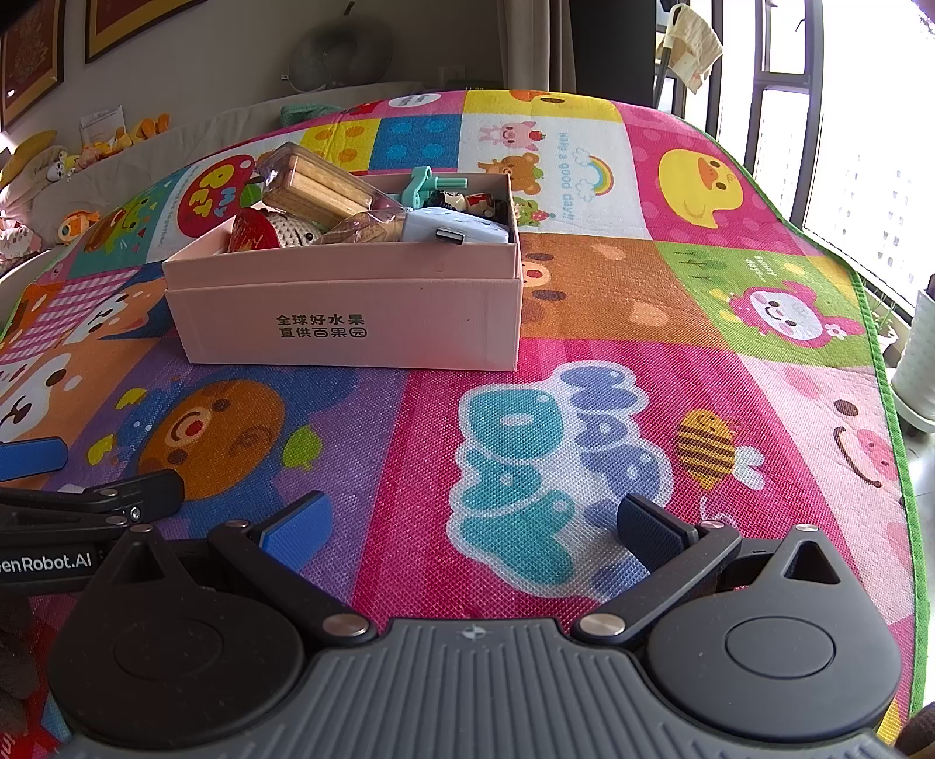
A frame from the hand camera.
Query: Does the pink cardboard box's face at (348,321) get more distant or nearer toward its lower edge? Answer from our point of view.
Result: More distant.
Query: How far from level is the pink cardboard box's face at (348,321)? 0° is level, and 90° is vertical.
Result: 89°.
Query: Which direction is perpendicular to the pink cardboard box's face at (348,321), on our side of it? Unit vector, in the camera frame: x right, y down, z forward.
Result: x=-0.07, y=0.61, z=-0.79
